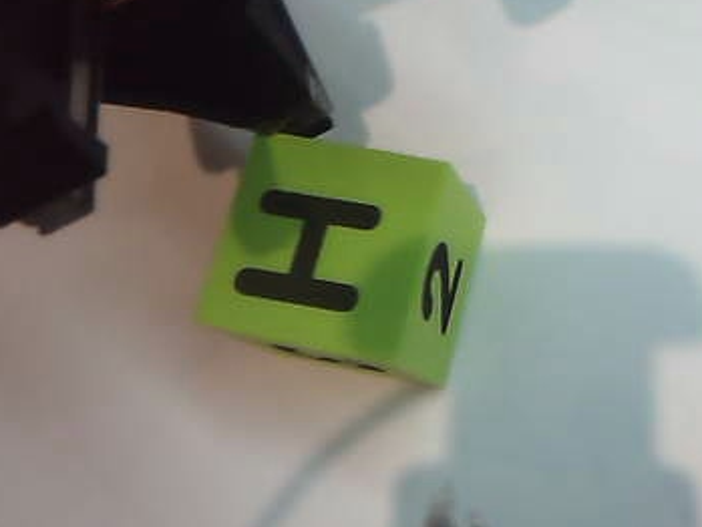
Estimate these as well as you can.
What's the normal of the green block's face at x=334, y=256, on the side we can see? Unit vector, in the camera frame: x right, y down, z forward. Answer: [-0.25, -0.25, -0.94]
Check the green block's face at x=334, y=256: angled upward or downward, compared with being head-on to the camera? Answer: up
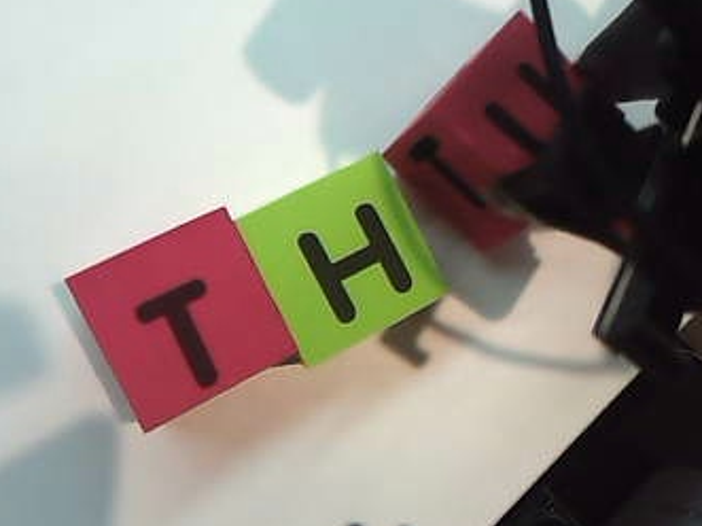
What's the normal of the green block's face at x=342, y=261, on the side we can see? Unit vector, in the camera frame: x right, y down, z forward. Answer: [0.10, -0.04, -0.99]
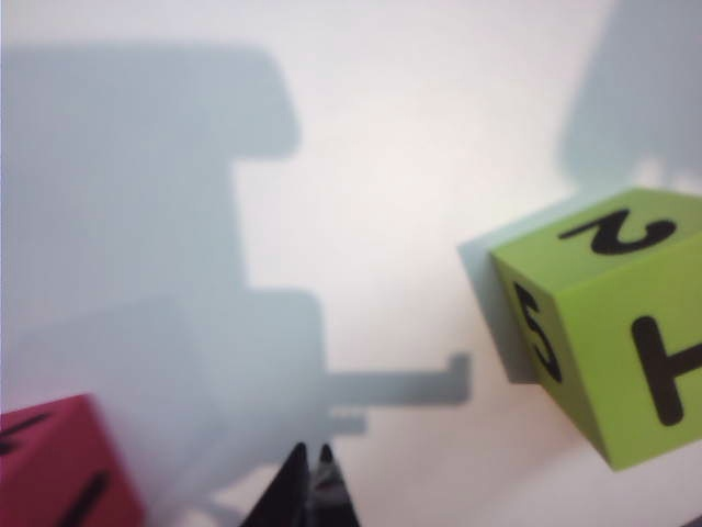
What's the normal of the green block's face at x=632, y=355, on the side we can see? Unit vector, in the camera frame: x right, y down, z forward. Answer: [0.00, 0.28, -0.96]
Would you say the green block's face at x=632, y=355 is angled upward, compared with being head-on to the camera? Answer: no
